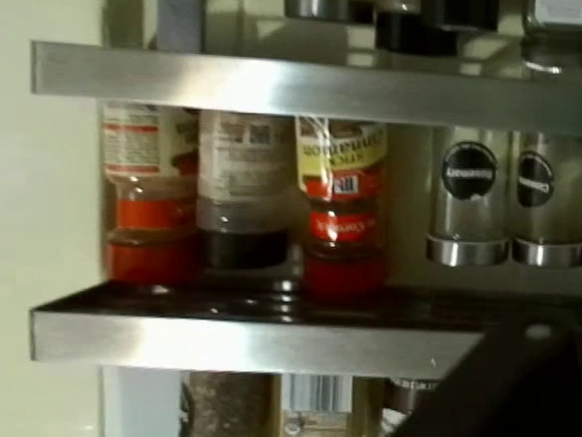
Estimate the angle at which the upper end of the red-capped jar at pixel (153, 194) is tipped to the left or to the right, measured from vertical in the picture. 4 deg left
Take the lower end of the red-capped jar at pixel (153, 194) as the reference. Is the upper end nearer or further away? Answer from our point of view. nearer
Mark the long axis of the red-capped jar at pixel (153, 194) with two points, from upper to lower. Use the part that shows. (146, 102) and (159, 285)
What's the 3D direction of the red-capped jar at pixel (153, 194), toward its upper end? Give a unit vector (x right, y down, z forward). (-0.04, -0.97, -0.22)
